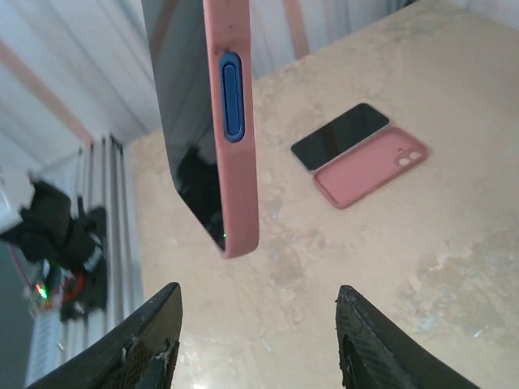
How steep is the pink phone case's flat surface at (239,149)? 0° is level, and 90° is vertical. 74°
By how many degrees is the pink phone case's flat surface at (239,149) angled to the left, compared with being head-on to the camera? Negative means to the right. -22
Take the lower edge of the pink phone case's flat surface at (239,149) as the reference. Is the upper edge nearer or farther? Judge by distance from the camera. nearer
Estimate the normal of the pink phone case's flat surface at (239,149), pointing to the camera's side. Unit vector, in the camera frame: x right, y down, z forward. x=0.41, y=0.40, z=-0.82
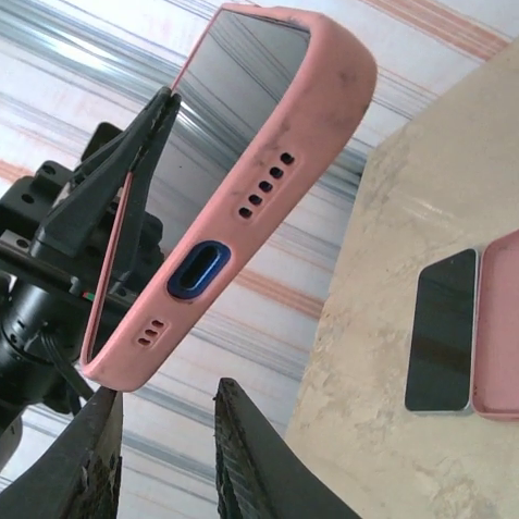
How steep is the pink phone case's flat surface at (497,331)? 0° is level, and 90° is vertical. 4°
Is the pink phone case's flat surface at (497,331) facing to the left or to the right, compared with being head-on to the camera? left
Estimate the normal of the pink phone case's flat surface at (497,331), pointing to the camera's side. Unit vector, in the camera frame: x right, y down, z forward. x=-0.86, y=-0.42, z=-0.29
